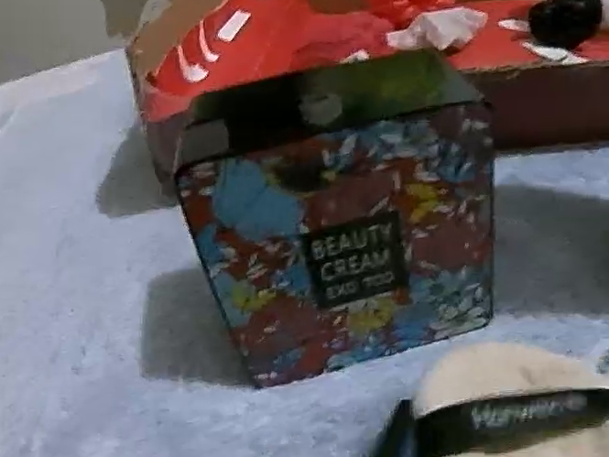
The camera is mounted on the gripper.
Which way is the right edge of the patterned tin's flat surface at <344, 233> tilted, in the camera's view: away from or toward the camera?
Away from the camera.
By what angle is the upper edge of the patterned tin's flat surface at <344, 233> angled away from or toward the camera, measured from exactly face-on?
33 degrees toward the camera.
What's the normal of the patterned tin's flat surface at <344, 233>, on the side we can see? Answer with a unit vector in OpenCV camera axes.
(0.13, 0.52, -0.84)
